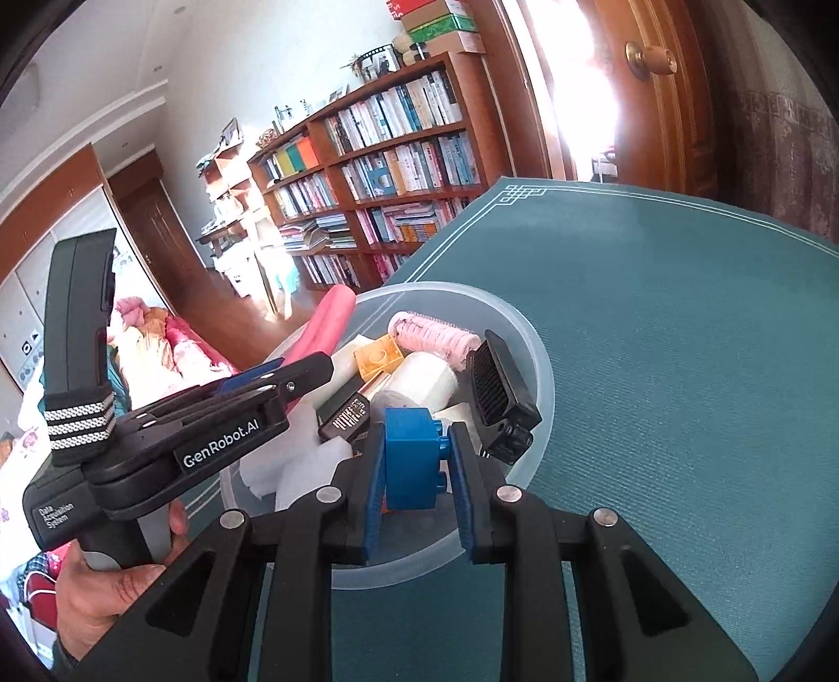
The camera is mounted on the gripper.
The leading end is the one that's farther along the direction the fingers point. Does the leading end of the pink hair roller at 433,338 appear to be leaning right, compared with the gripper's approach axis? nope
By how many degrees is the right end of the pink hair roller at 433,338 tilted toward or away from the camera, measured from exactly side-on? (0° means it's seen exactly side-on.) 38 deg toward
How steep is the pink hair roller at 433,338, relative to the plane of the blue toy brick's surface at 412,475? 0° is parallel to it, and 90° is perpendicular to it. 44 deg
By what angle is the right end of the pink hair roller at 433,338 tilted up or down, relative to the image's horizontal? 19 deg down
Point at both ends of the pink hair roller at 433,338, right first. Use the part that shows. 478,353 and 388,323
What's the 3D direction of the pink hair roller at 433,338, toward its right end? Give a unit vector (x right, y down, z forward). [0.73, 0.26, -0.63]
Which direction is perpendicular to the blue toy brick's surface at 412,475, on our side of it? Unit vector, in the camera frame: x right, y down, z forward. [0.04, 0.21, -0.98]
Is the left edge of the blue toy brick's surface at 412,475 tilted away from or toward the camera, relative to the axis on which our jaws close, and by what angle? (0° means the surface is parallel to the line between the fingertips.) 1 deg toward
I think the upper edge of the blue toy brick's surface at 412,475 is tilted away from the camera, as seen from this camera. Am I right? nope
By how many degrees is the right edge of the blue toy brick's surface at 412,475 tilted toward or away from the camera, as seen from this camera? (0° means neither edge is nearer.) 1 deg away
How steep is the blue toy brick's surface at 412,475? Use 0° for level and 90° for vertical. 64 deg
